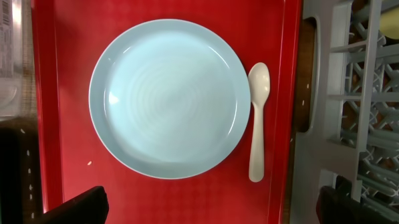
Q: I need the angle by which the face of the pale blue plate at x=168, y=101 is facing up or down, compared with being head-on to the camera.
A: 3 degrees down
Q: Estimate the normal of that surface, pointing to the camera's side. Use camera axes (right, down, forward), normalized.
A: [0.10, 0.10, -0.99]
